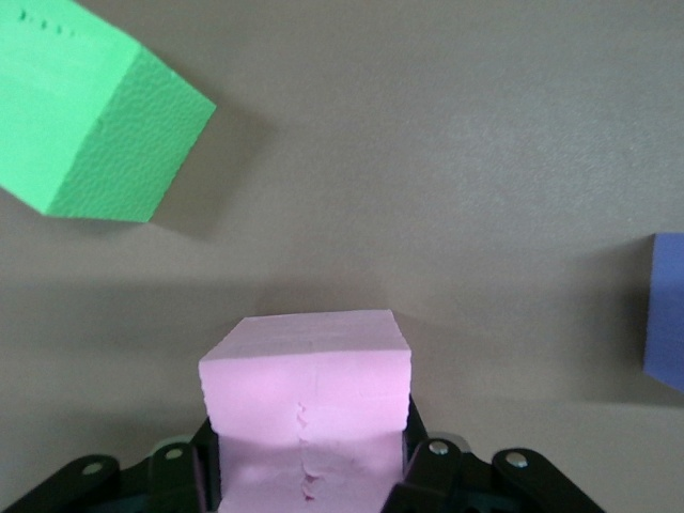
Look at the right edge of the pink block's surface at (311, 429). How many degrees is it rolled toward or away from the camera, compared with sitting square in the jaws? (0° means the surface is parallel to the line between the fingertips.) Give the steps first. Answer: Normal (right, down, forward): (0.00, 0.12, -0.99)
Line between the fingertips: (1.00, -0.01, 0.00)
Result: 0 degrees
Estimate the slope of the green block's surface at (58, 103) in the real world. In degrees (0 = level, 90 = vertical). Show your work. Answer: Normal (right, down, forward): (-0.06, 0.05, -1.00)
Up: (-0.06, 0.05, -1.00)
Result: 1 degree
